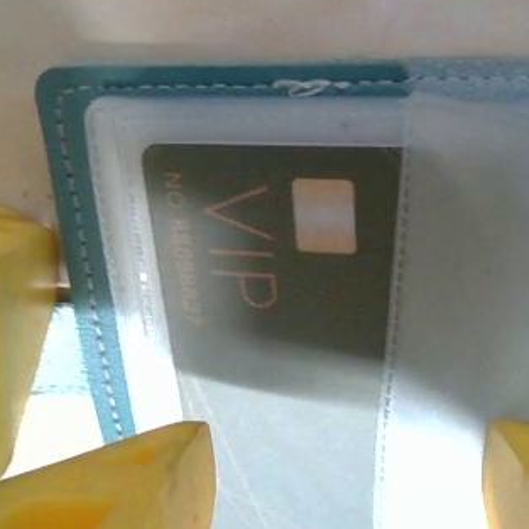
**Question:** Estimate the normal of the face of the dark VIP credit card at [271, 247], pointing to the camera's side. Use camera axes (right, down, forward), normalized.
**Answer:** x=-0.33, y=0.41, z=-0.85

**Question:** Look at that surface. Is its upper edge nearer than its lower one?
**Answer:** yes

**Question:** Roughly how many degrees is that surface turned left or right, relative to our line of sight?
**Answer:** left by 21°

